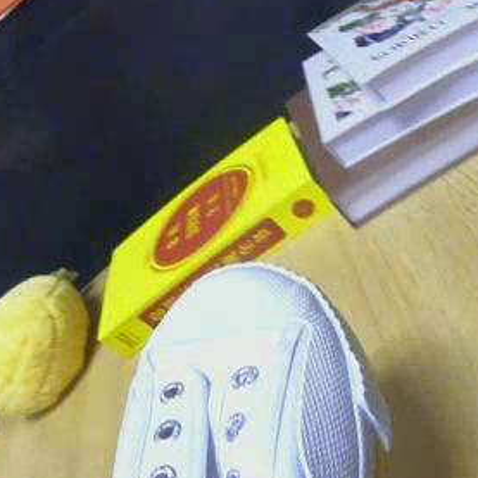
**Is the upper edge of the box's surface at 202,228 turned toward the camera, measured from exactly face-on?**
no

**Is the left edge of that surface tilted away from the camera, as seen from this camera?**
yes

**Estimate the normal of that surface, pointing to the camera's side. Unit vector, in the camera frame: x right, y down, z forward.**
[-0.66, -0.61, -0.43]

